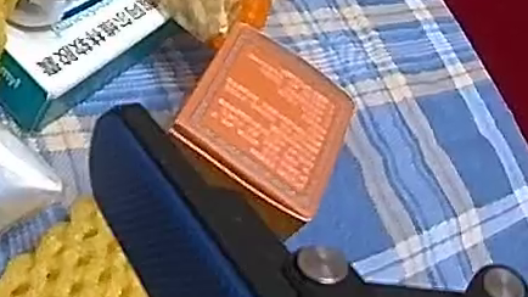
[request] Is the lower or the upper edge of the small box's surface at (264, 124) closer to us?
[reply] The lower edge
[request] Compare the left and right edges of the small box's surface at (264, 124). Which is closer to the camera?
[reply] The left edge
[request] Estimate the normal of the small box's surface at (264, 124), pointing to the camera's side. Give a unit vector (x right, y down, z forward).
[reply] x=0.50, y=-0.54, z=-0.68
